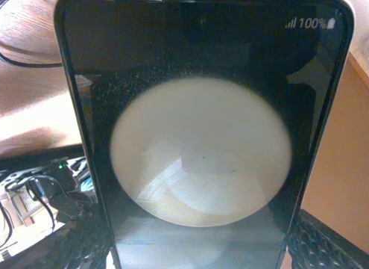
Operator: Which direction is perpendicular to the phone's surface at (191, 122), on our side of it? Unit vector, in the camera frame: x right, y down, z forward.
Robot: (-0.09, 0.42, -0.90)
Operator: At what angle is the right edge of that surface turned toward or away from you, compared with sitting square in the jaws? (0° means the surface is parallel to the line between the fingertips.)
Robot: 1 degree toward me
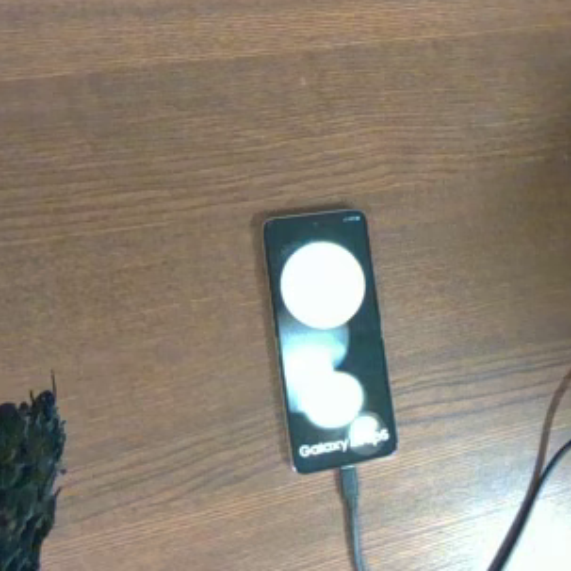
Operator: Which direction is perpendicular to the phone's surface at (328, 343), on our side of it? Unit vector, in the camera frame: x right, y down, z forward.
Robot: (0.13, -0.04, -0.99)
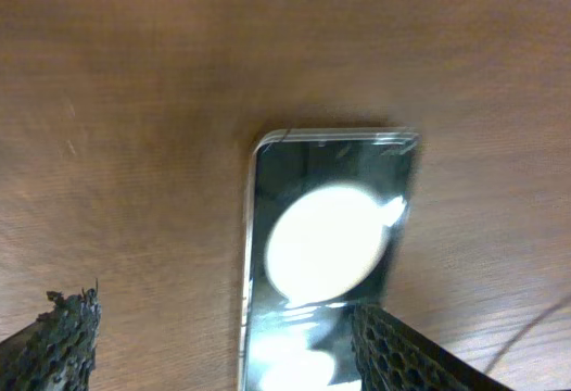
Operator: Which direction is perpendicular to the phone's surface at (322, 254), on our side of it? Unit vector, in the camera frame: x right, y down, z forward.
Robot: (0.38, 0.36, -0.85)
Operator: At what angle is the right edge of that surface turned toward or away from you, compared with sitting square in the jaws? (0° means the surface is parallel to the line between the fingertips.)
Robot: 15 degrees away from me
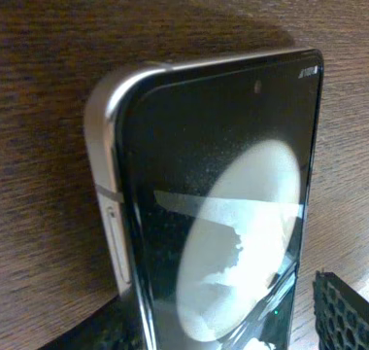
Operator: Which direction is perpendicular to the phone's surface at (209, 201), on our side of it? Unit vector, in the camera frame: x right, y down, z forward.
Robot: (0.57, 0.32, -0.75)
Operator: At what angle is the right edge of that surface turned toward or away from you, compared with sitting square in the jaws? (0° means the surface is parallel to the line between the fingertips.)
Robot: 45 degrees away from me
